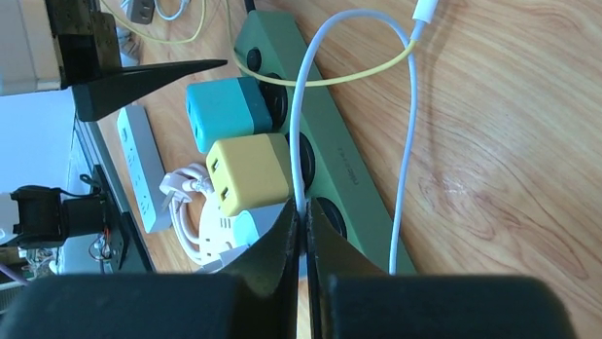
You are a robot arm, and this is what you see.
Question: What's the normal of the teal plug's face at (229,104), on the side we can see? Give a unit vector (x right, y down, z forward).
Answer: x=0.25, y=-0.44, z=-0.86

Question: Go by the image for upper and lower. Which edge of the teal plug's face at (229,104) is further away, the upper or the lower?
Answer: Upper.

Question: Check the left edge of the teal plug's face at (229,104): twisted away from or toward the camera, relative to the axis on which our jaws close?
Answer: Toward.

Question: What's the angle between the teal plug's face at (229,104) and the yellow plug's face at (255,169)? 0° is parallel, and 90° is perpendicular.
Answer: 4 degrees.

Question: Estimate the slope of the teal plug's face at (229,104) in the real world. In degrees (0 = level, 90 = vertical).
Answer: 69 degrees.

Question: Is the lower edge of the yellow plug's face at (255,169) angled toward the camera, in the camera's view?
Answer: Yes.

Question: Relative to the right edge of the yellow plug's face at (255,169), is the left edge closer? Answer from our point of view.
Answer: Yes.

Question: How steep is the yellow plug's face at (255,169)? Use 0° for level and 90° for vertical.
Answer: 74 degrees.

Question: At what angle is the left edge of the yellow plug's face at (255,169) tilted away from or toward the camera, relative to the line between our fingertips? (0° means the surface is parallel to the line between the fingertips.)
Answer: Toward by 20 degrees.

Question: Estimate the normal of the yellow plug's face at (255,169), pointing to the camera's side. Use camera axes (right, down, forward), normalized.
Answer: x=0.32, y=-0.46, z=-0.83

